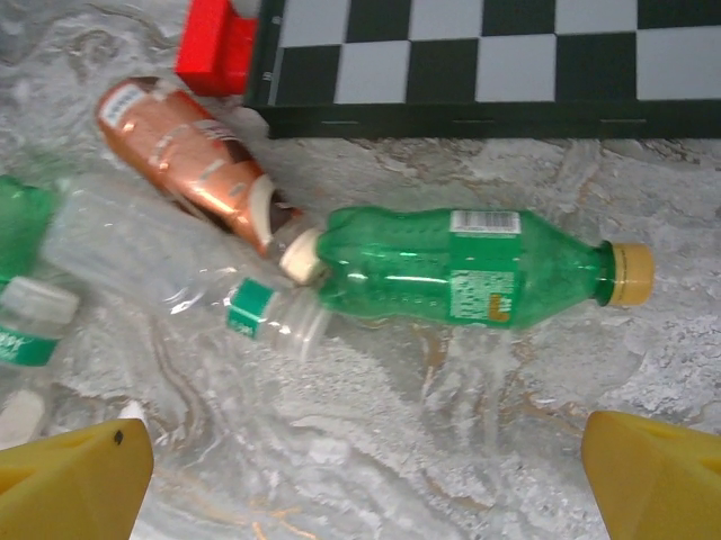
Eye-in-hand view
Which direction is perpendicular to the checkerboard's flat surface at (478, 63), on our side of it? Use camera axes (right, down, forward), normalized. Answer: [-0.20, -0.20, -0.96]
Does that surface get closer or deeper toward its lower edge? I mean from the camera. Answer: Closer
